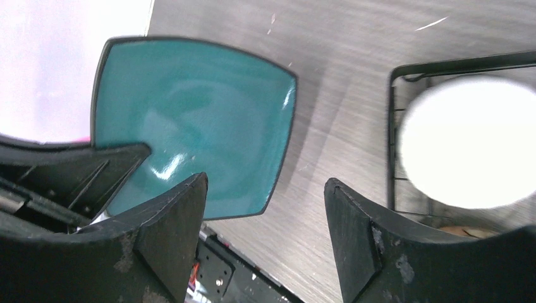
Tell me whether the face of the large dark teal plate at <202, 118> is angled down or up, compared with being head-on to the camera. down
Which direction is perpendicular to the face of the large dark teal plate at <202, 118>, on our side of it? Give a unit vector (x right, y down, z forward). [0.28, 0.43, -0.86]
